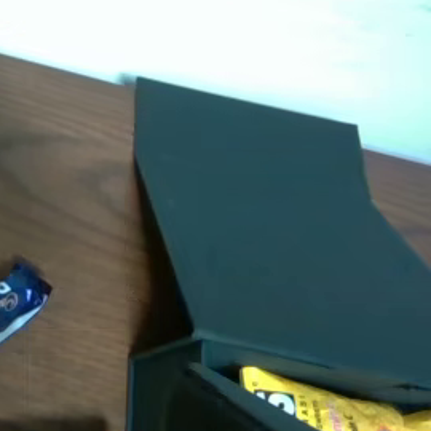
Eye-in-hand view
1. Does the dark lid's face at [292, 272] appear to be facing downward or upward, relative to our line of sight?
upward
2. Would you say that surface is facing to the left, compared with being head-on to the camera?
no
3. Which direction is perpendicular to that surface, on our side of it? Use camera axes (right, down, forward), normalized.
[0.46, -0.75, -0.48]
